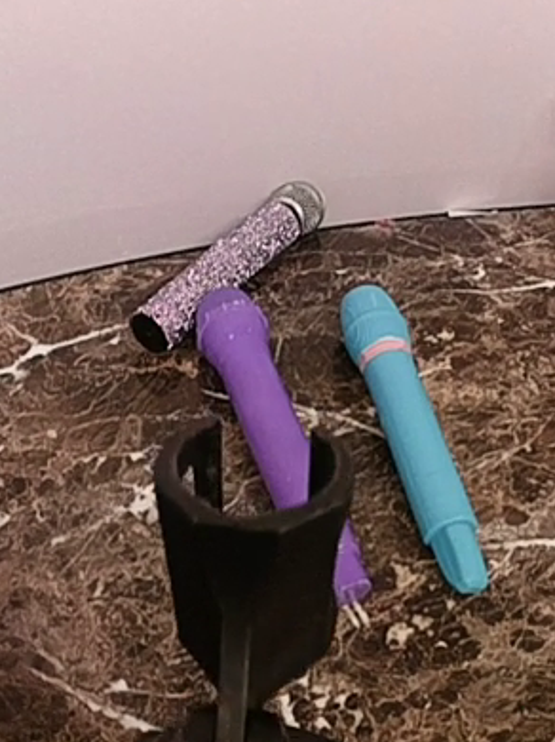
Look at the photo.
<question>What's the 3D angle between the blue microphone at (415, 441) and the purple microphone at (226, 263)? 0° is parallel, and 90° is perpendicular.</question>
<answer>40 deg.</answer>
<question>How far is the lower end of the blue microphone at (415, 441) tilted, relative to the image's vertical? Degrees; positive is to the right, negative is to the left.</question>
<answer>20</answer>
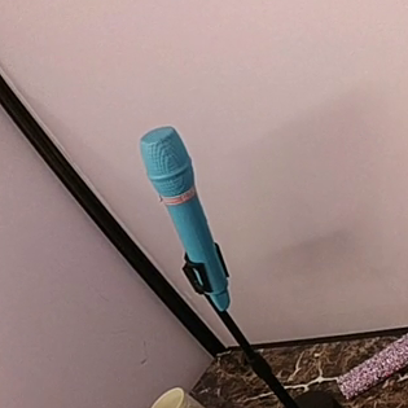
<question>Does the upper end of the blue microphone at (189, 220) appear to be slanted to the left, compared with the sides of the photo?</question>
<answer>Yes.</answer>
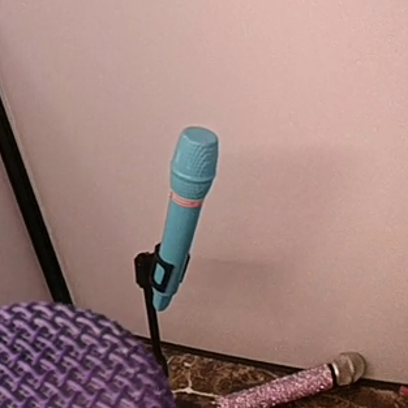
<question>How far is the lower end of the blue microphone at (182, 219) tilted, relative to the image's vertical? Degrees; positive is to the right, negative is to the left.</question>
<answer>-13</answer>
